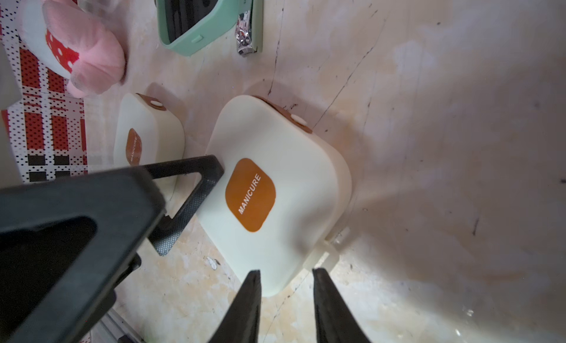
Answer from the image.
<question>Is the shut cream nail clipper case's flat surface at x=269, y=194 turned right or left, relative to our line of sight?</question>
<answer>Left.</answer>
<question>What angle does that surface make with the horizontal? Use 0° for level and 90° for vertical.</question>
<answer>1 degree.</answer>
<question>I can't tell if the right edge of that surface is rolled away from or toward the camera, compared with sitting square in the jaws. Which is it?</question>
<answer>Toward the camera.</answer>
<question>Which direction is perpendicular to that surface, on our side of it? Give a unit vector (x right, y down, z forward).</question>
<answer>[-0.53, 0.02, -0.85]</answer>
